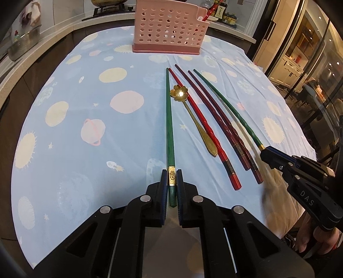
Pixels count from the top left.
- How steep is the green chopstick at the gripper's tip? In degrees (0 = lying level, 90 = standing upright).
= 2°
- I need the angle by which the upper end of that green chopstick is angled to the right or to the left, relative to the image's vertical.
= 3° left
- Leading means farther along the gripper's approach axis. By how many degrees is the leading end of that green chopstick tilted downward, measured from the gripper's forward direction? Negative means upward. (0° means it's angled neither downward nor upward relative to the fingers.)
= -42
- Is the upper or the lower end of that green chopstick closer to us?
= lower
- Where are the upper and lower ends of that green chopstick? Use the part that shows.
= 166,67 and 173,207
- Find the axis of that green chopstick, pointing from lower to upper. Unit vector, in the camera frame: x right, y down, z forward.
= x=-0.04, y=-0.85, z=0.53
